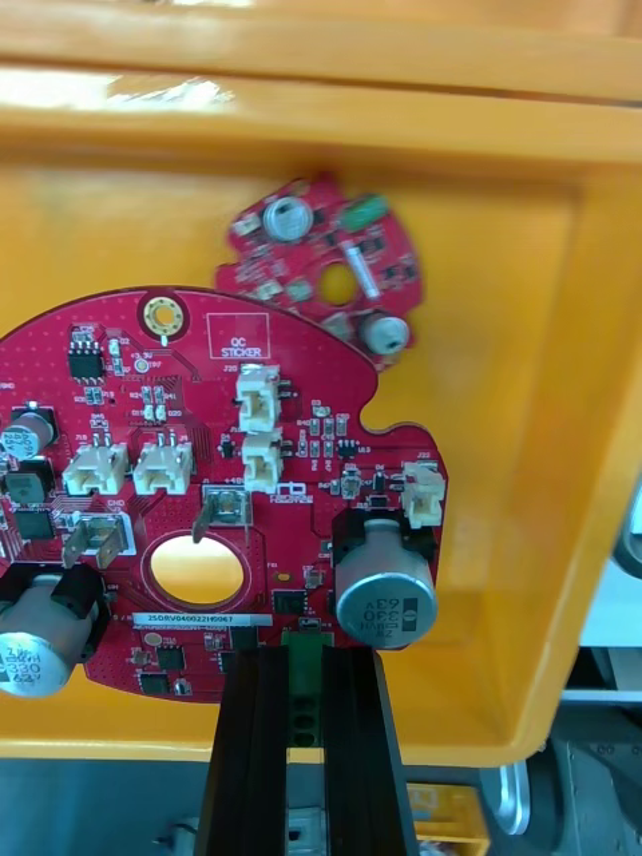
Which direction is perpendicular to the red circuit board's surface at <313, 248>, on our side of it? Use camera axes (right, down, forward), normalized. (0.18, 0.39, -0.90)
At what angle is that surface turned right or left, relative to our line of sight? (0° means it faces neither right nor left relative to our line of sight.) 10 degrees right.
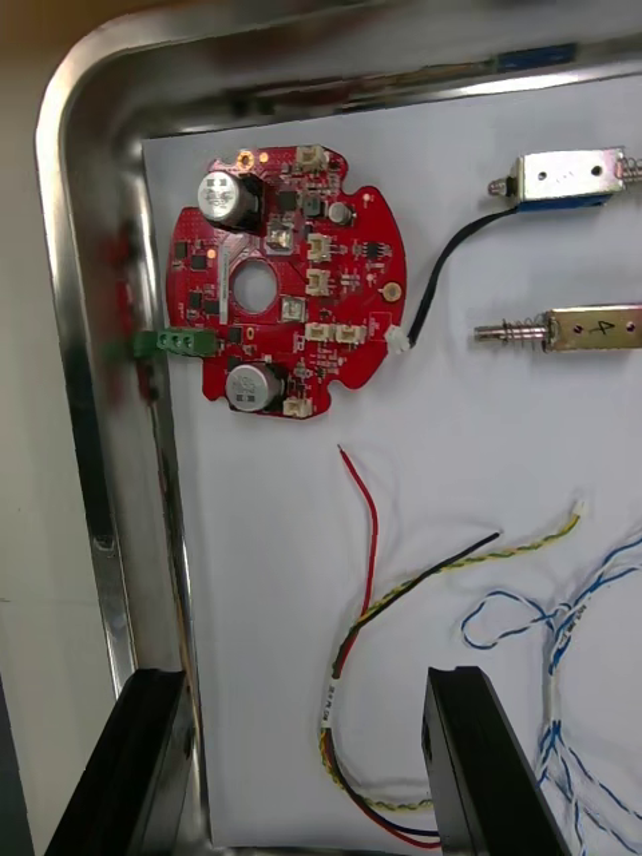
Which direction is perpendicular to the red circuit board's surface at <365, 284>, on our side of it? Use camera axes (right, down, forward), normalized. (-0.33, 0.18, -0.93)
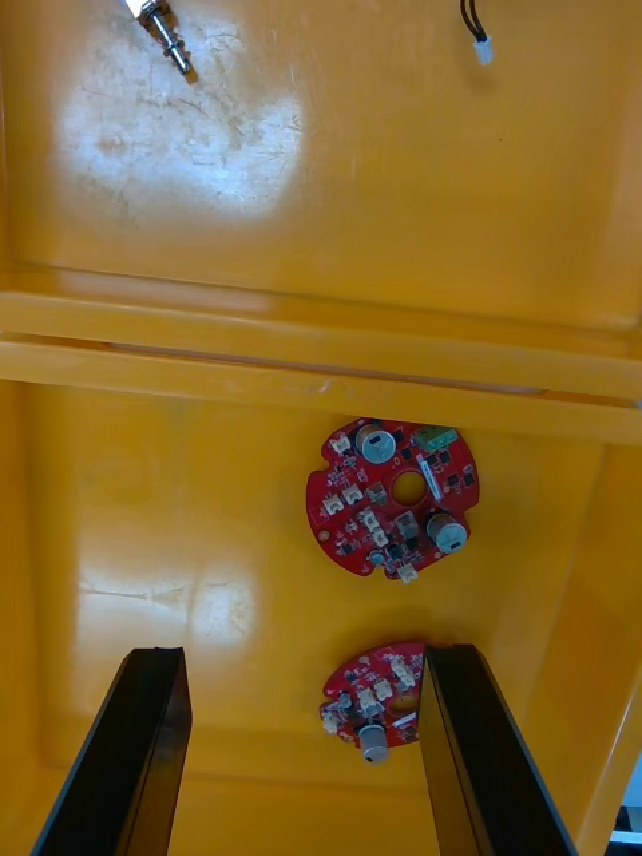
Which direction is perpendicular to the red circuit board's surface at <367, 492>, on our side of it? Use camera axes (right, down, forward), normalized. (0.18, 0.22, -0.96)
